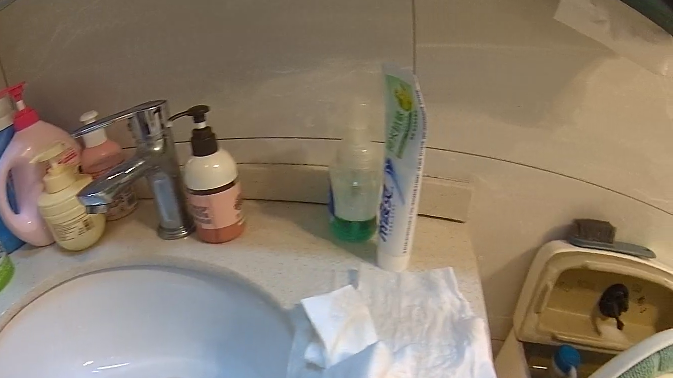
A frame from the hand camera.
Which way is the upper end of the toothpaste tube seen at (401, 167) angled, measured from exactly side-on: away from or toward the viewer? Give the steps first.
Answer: Ends: upper (406, 65); lower (390, 270)
Axis, lower to upper (right, down, forward): (0.02, -0.93, -0.37)
Result: Toward.
